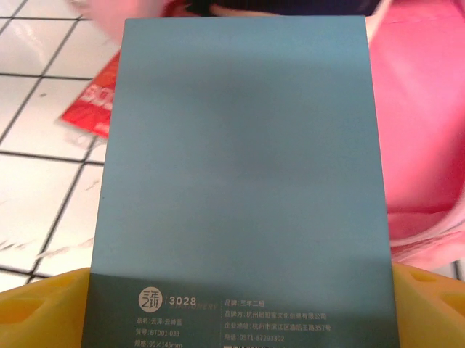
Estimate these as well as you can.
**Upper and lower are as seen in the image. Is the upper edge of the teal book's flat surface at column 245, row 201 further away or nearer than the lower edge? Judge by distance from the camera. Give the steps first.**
Normal (right, down, forward): (-0.03, -0.26, -0.97)
Result: Further away

